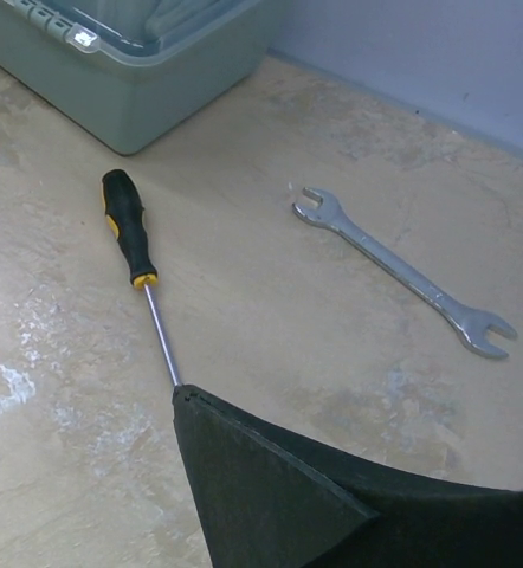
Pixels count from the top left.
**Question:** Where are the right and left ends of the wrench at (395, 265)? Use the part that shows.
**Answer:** (511, 353) and (299, 192)

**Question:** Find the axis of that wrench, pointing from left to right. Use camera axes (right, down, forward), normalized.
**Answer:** [0.70, 0.69, -0.18]

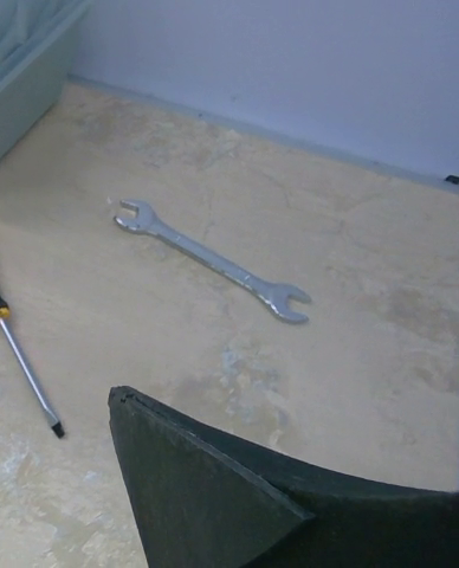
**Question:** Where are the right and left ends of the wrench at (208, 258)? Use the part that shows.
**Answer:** (310, 316) and (118, 206)

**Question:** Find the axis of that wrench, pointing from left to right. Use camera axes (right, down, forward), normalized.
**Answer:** [0.84, 0.54, 0.01]

